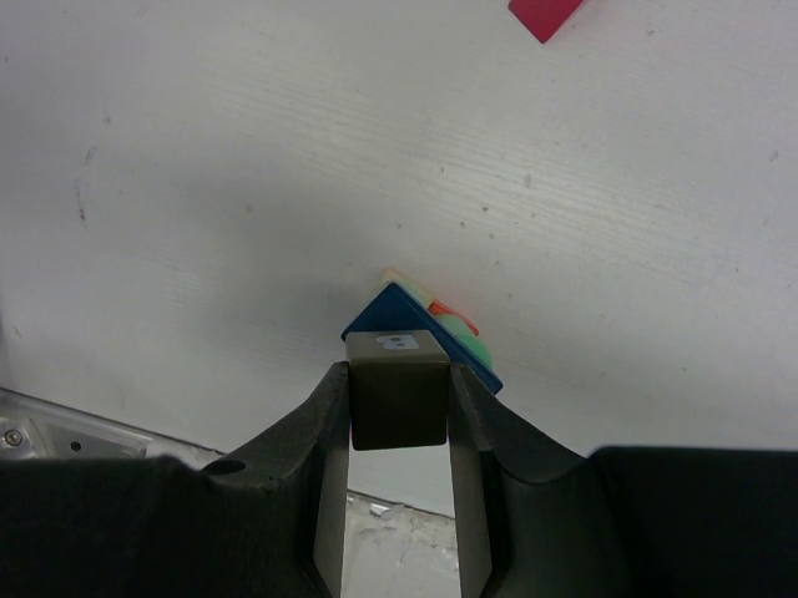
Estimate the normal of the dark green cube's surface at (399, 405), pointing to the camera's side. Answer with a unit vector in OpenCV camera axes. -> (0.10, 0.13, -0.99)
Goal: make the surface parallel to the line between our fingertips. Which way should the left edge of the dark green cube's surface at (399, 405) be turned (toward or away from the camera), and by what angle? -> turn it away from the camera by 7 deg
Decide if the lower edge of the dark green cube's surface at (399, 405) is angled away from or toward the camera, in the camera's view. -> away from the camera
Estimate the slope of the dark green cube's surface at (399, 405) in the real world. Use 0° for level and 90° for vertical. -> 6 deg
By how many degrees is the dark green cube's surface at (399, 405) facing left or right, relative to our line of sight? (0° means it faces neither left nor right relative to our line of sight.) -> right by 6 deg
